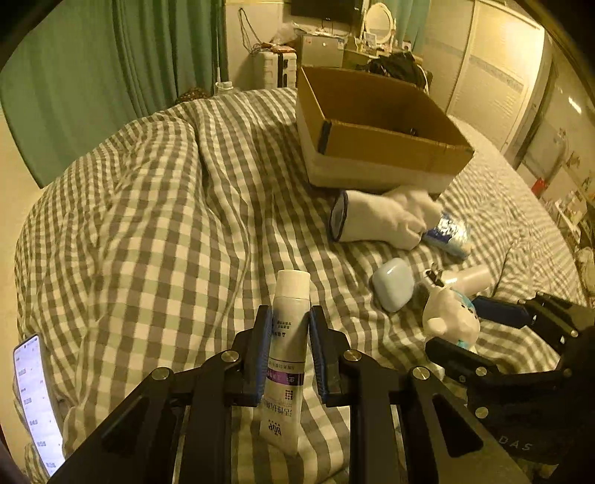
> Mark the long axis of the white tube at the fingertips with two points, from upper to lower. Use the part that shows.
(296, 270) and (276, 453)
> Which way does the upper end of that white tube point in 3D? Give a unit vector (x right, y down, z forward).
x=0.09, y=-0.97, z=0.23
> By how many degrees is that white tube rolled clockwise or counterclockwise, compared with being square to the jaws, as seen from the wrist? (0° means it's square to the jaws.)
CW by 6°
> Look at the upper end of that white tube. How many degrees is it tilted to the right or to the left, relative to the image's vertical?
right by 6°
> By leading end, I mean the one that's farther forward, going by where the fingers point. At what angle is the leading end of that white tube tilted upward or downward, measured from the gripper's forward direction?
up by 65°
